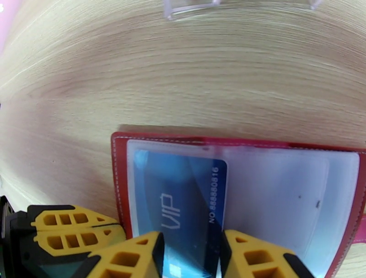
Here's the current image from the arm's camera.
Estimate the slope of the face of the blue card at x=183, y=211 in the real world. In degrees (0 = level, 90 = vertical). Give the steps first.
Normal (right, down, forward): (-0.48, 0.04, -0.88)
Up: (-0.34, 0.07, -0.94)
Result: 9°
